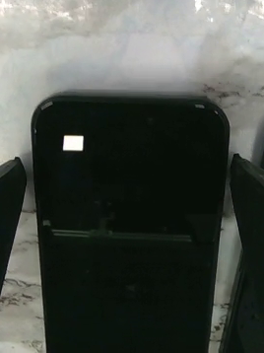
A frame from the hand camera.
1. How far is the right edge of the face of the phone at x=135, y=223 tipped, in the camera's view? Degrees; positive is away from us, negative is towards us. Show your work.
Normal (right, down, forward): x=-0.04, y=0.42, z=-0.91
Result: -2
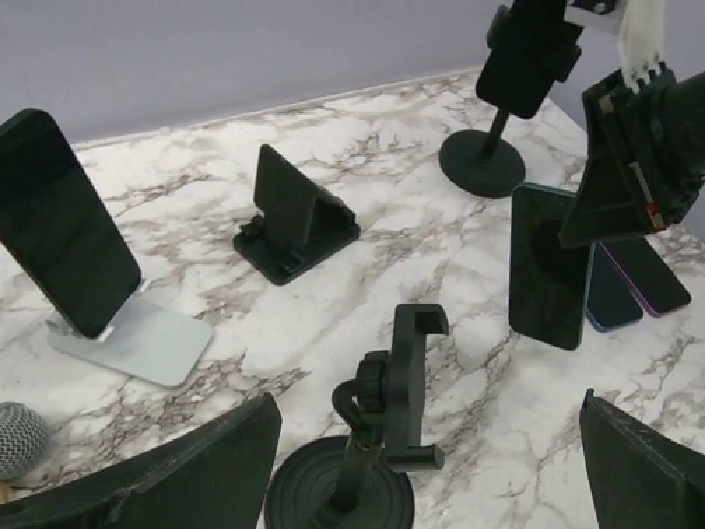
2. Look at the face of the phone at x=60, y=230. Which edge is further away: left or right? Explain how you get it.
Normal (right, down, forward): x=0.93, y=0.18, z=-0.33
Result: Right.
